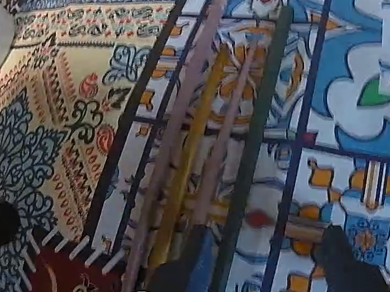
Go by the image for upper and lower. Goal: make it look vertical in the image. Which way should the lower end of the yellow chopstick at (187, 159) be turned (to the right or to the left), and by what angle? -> turn it 17° right
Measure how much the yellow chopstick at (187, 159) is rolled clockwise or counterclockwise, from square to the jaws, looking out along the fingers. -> 16° CW
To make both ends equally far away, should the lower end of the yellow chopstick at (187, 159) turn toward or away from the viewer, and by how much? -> turn it 16° away from the viewer
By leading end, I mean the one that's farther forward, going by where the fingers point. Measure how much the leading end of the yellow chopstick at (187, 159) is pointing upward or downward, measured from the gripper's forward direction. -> 56° up
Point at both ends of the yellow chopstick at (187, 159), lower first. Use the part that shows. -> (154, 274) and (226, 45)
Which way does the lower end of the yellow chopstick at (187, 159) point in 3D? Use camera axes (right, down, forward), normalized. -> [-0.29, 0.91, -0.28]
